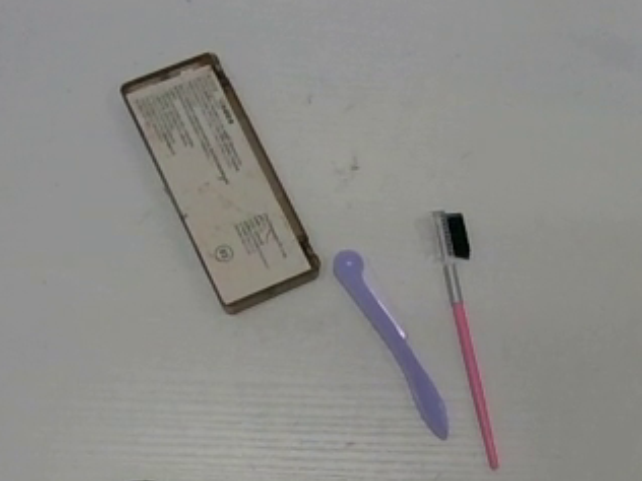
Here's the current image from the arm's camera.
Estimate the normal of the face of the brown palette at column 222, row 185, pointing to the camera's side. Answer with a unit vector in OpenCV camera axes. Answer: (-0.01, -0.39, -0.92)
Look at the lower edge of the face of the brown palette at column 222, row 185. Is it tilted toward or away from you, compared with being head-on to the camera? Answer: Toward.
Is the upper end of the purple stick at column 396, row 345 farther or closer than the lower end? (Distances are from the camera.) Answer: Farther.
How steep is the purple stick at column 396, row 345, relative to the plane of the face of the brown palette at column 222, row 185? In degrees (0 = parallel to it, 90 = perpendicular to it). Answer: 1 deg.
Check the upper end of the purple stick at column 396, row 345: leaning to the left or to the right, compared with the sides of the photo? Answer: Left.
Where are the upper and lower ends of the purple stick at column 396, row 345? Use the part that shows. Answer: column 339, row 252 and column 451, row 436
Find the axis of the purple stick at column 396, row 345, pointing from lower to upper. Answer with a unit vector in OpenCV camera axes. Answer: (-0.49, -0.81, 0.33)
